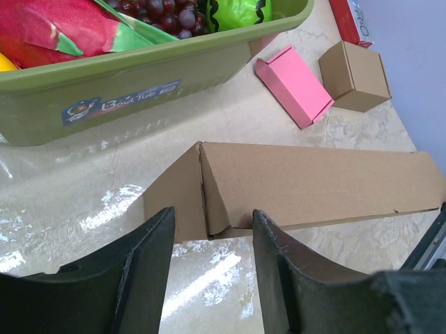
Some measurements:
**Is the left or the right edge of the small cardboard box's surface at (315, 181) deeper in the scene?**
Right

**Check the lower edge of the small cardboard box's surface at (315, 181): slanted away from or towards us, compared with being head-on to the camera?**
Towards

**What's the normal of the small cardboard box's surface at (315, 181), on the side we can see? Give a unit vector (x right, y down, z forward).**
(0.41, -0.43, -0.80)

